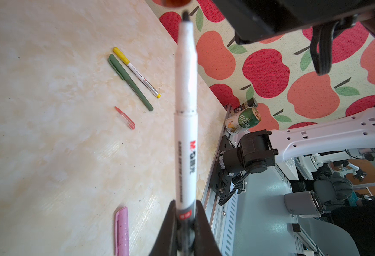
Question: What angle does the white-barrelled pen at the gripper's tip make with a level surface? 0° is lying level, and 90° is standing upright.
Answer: 35 degrees.

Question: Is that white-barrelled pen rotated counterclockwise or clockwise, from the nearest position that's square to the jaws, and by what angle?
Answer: 0 degrees.

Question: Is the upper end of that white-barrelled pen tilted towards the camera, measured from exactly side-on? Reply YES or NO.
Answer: YES

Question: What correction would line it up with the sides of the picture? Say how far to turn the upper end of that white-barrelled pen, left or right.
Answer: 0 degrees.

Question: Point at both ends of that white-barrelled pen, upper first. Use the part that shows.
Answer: <186, 11> and <185, 255>

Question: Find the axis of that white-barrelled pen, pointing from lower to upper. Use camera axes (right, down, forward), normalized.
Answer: x=0.01, y=-0.95, z=-0.31

